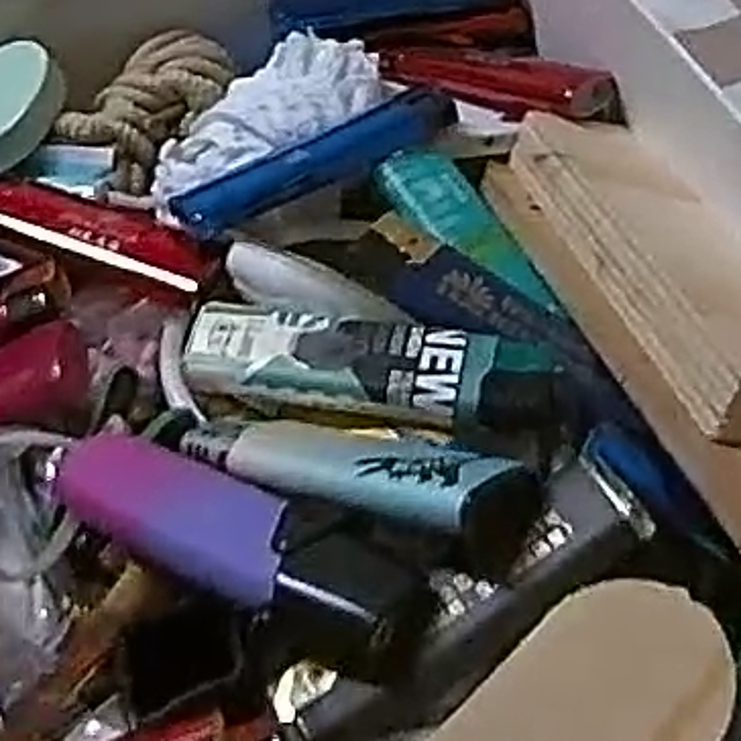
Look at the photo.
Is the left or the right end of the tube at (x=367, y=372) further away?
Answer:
The left end
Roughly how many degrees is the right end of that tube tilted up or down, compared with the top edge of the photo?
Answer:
7 degrees down
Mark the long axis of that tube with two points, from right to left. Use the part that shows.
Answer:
(x=570, y=393) and (x=165, y=345)
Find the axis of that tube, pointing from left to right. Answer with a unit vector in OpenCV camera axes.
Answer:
(0.98, 0.12, -0.15)
